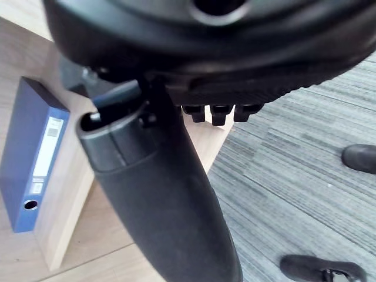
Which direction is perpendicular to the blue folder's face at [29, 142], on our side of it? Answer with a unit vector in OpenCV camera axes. (-0.52, -0.11, -0.85)
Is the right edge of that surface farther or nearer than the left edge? nearer
